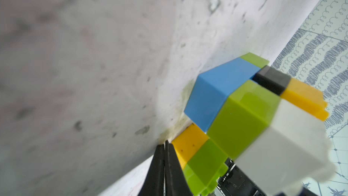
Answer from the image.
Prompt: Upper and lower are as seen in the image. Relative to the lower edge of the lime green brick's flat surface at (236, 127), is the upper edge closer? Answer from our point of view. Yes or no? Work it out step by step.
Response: Normal (right, down, forward): x=-0.67, y=0.32, z=-0.67
Result: yes

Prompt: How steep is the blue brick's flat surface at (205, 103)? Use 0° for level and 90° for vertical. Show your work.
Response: Normal (right, down, forward): x=-0.69, y=0.31, z=-0.66
Up: x=0.68, y=0.60, z=-0.43
Result: 90 deg

